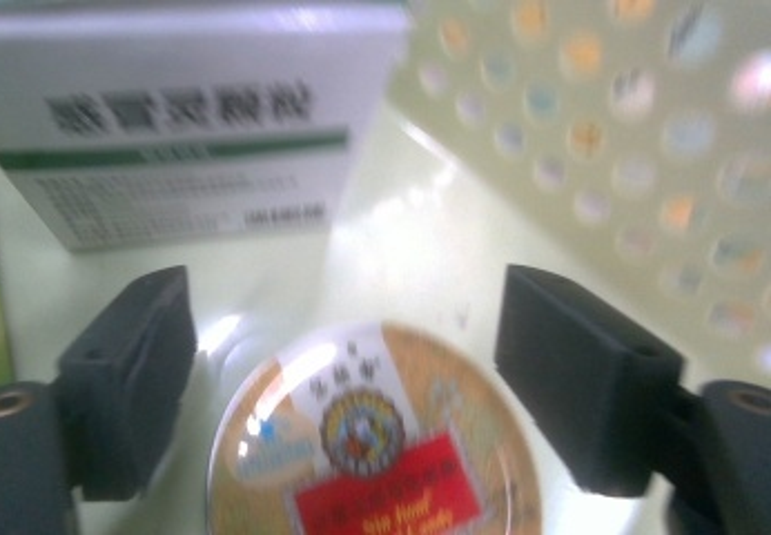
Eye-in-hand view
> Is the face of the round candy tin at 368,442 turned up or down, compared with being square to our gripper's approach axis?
up
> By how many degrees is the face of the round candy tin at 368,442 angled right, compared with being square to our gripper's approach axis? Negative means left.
9
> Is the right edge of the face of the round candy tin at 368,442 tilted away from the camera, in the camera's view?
yep
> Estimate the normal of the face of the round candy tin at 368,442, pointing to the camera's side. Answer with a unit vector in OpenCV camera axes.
(0.30, -0.29, -0.91)
